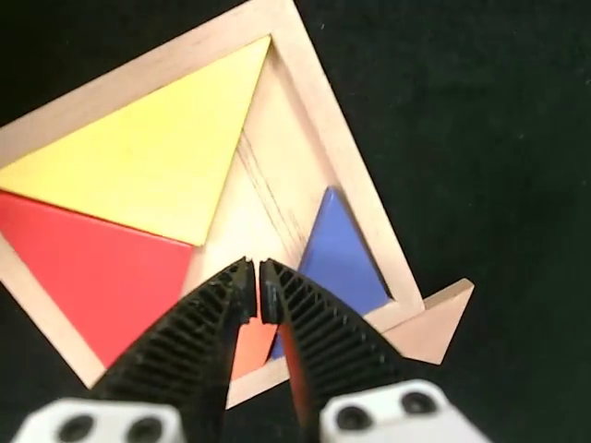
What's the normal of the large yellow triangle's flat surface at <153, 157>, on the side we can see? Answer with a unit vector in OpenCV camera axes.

x=0.15, y=0.26, z=-0.95

